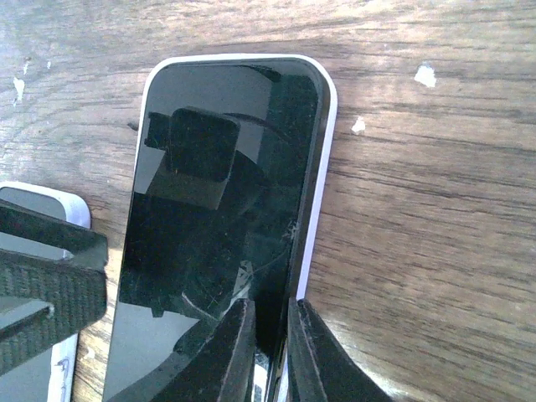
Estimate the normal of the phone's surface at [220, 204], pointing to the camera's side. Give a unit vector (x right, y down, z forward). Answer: (-0.46, -0.01, -0.89)
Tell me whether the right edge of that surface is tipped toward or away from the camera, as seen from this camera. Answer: Toward the camera
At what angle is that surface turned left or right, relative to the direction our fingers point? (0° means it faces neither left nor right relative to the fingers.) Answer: 30° left
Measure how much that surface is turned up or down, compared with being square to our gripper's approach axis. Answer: 26° up
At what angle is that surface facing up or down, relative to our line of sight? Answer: 0°
